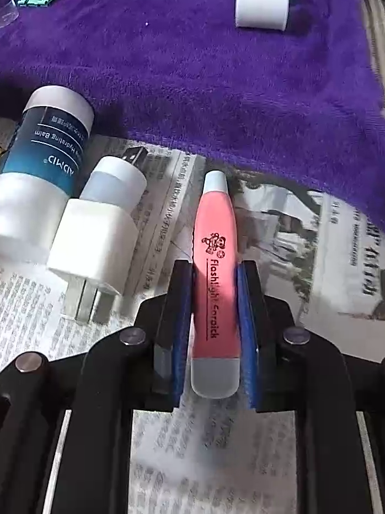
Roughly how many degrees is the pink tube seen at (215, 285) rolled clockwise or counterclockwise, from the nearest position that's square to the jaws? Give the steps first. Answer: Ends: upper (214, 171); lower (216, 398)
Axis, lower to upper (right, down, forward): (0.02, -0.96, 0.29)
Fingers: (0.06, -0.46, 0.89)
Result: counterclockwise by 1 degree
